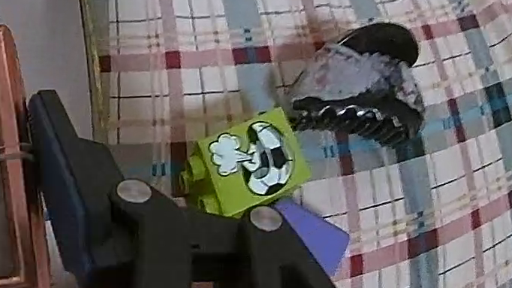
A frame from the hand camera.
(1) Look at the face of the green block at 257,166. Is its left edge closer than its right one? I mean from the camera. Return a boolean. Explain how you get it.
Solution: Normal (right, down, forward): [0.29, -0.36, -0.89]
Result: True
